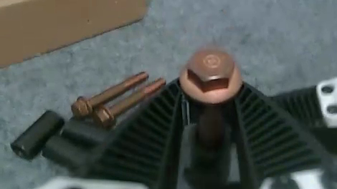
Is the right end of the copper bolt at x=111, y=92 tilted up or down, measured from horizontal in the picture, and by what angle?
Up by 27°
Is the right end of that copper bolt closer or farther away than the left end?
Farther away
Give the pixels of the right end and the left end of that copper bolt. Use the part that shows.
x=147, y=74 and x=72, y=113
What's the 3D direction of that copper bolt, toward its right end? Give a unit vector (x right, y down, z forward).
x=0.66, y=-0.41, z=0.63
